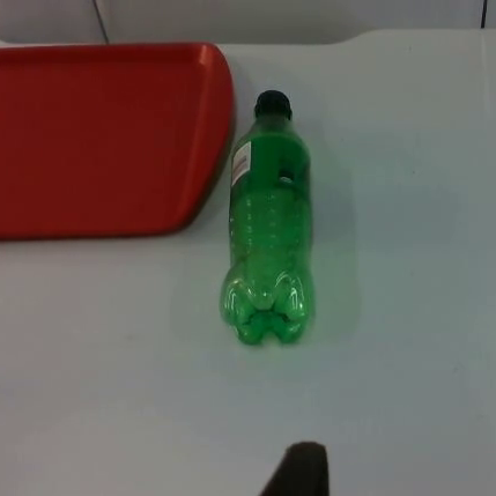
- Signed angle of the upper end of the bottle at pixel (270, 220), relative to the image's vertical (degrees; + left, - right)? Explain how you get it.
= Ends: upper (273, 90); lower (267, 344)
Result: -1
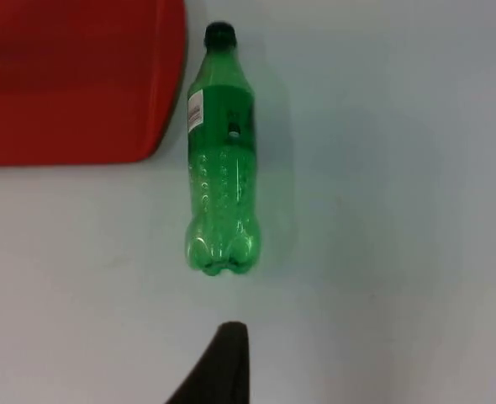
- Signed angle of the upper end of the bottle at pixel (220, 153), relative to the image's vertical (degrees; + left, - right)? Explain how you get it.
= Ends: upper (217, 22); lower (223, 275)
Result: 1
